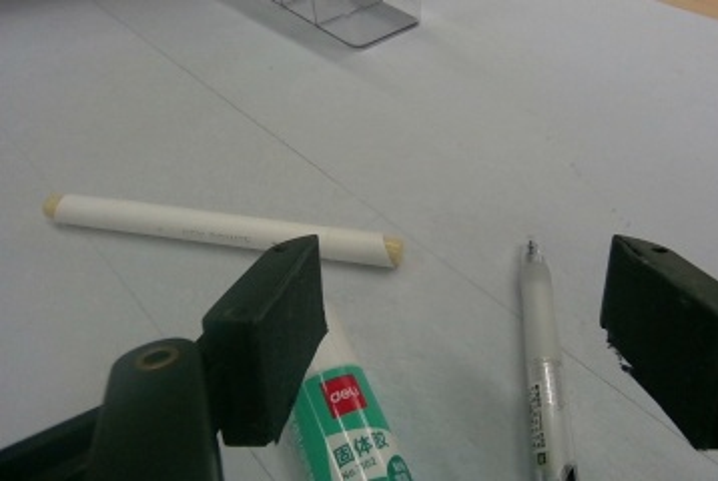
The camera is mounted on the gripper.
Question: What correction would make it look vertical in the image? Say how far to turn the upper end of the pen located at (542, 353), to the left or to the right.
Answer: Turn it 5° right

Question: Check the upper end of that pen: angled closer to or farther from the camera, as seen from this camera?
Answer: Farther

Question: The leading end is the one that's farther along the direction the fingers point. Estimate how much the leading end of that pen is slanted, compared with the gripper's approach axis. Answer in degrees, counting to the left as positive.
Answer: -6

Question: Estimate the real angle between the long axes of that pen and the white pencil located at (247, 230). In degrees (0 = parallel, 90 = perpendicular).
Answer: 88°

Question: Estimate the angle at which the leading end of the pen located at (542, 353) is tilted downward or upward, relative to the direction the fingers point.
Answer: 32° up

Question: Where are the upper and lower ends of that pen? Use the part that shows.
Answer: (532, 241) and (554, 480)

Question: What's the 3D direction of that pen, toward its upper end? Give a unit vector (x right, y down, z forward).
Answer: (0.19, -0.75, 0.64)

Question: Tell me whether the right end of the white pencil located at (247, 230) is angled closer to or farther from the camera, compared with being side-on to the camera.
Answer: Closer

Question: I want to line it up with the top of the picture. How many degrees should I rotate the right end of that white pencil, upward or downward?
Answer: Turn it 6° up

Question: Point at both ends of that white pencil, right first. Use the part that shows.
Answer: (403, 247) and (43, 208)

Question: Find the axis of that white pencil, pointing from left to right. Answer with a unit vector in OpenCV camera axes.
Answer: (0.97, 0.11, -0.22)

